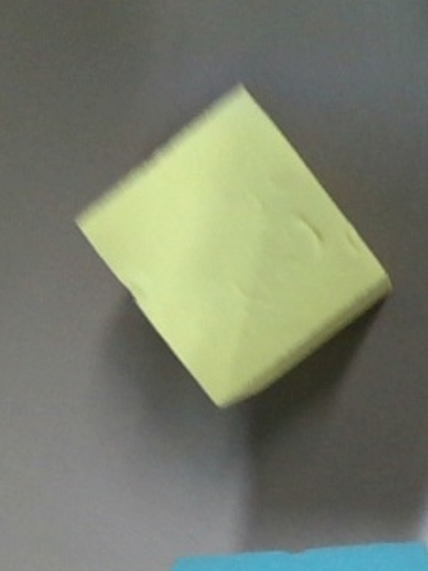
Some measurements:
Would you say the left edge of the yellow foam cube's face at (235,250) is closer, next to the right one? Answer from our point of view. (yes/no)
no
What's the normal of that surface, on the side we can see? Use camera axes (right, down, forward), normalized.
x=-0.22, y=-0.02, z=-0.97
